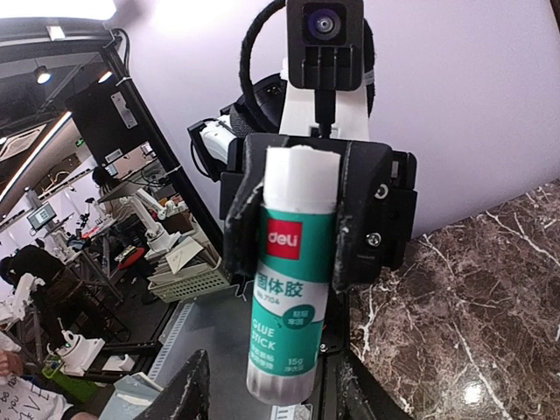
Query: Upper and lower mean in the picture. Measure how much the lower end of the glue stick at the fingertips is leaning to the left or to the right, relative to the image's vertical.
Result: 7° to the left.
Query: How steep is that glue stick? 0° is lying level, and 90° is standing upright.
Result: 54°.
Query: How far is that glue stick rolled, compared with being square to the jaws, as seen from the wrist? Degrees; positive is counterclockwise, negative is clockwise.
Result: -6
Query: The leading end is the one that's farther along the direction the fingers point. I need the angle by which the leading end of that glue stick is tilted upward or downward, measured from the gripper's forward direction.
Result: 71° upward.
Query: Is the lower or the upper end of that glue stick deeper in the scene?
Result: The lower end.
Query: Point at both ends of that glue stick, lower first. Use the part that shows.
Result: (x=276, y=405) and (x=307, y=146)
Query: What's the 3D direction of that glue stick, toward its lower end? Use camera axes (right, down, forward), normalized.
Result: (-0.10, 0.99, 0.11)
